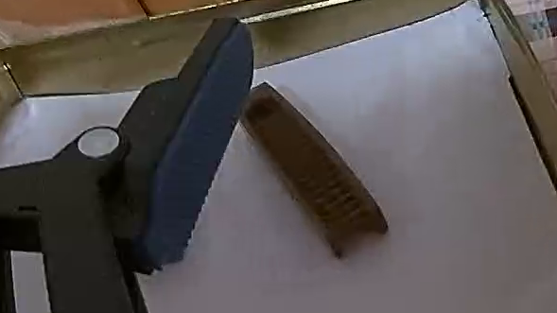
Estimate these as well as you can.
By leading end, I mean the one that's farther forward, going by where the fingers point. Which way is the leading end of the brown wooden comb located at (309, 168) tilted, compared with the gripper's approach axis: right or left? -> Left.
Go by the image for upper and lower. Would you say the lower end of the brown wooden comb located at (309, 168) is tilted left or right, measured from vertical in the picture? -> Right.
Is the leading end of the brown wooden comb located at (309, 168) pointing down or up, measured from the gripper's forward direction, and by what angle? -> Down by 1°.
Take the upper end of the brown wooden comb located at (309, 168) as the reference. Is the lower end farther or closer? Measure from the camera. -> Closer.
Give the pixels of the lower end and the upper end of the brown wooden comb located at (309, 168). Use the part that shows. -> (371, 242) and (251, 90)
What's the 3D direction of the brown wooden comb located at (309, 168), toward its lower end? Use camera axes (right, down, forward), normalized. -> x=0.39, y=0.58, z=-0.72
